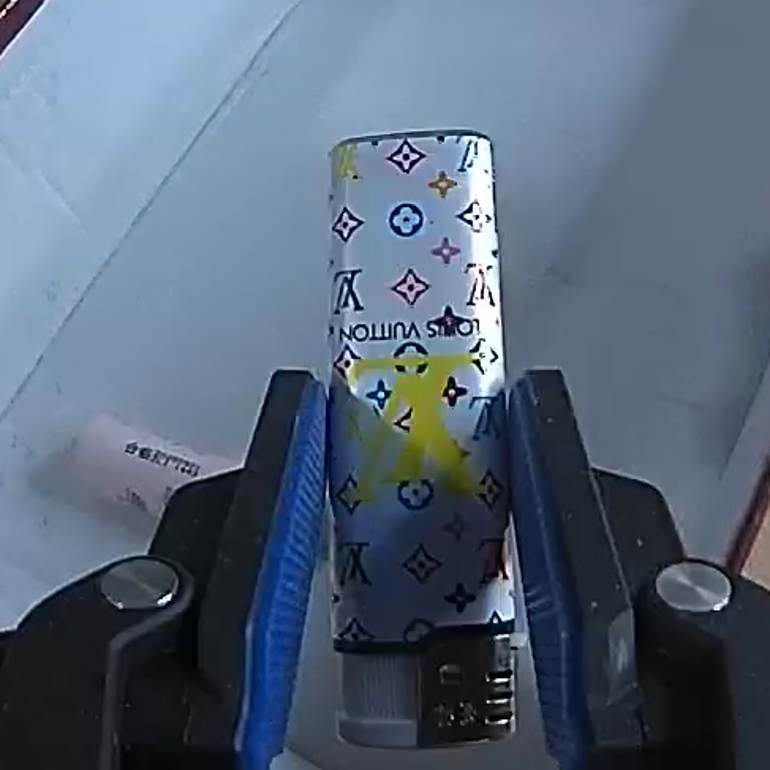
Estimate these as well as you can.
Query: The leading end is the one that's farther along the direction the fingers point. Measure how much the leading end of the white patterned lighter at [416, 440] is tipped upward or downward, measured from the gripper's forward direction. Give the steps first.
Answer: Ends: upper [407, 132]; lower [425, 744]
Axis, lower to upper (right, down, forward): x=-0.02, y=-1.00, z=0.08
Fingers: x=0.02, y=-0.48, z=0.88
Result: Upward by 57°.
